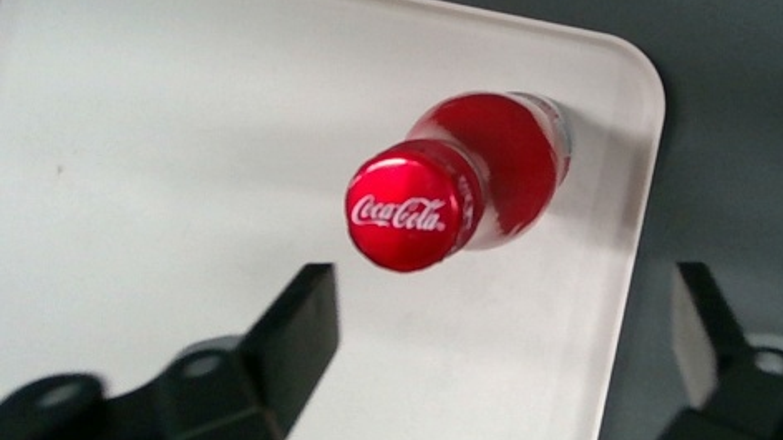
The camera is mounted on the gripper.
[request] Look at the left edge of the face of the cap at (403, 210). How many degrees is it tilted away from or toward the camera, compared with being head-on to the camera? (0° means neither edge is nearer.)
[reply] Away by 14°.
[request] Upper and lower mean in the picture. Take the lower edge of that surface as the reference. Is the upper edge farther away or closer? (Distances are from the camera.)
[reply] Closer.
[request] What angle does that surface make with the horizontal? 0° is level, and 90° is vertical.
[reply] 4°.
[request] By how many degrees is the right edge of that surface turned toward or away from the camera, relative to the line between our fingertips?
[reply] Toward by 1°.
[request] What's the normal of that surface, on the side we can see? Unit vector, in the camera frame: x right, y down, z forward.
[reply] (-0.25, 0.21, -0.95)
